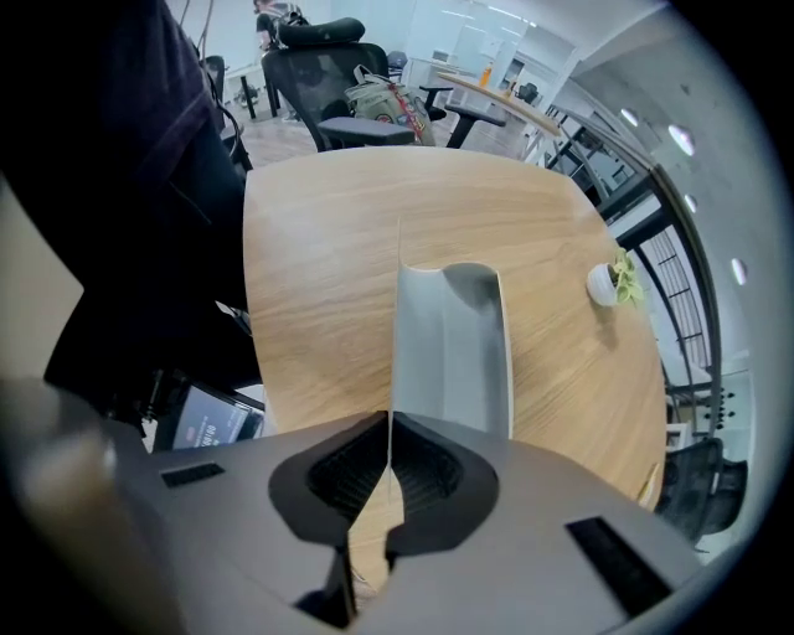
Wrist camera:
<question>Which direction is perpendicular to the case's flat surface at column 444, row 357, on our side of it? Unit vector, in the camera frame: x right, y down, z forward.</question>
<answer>[0.14, -0.28, -0.95]</answer>
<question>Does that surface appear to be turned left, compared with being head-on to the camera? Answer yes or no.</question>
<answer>No.</answer>
